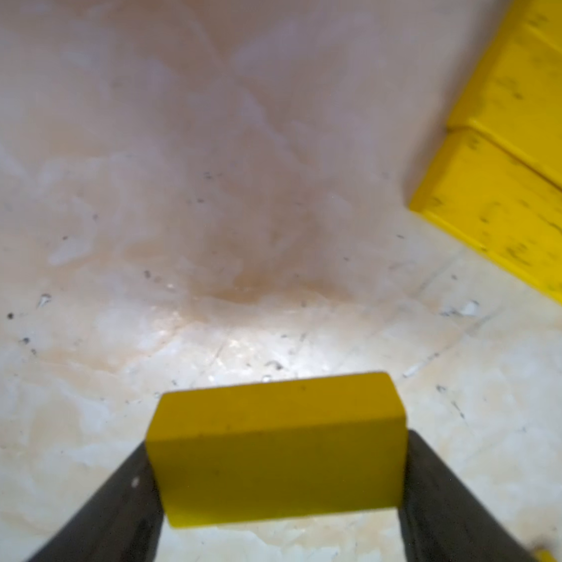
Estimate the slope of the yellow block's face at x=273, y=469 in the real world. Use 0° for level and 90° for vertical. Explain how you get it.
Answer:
Normal (right, down, forward): (0.01, 0.33, -0.94)
Up: (0.06, 0.30, -0.95)
Result: 4°
